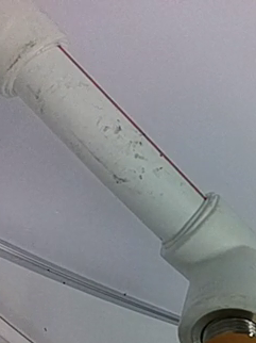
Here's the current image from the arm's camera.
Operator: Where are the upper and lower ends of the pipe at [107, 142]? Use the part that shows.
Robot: [31, 59] and [184, 224]
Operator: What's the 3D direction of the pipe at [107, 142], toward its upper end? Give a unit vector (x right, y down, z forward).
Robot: x=-0.69, y=-0.72, z=-0.01
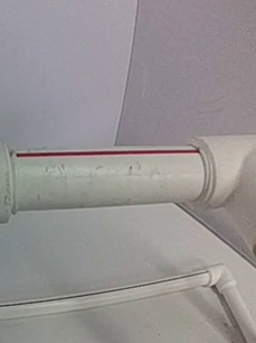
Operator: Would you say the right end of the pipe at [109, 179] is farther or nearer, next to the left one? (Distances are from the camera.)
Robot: Farther
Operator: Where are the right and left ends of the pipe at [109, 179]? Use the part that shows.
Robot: [204, 174] and [14, 184]
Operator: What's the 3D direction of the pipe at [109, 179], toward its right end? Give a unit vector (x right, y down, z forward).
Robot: x=0.90, y=-0.04, z=0.43
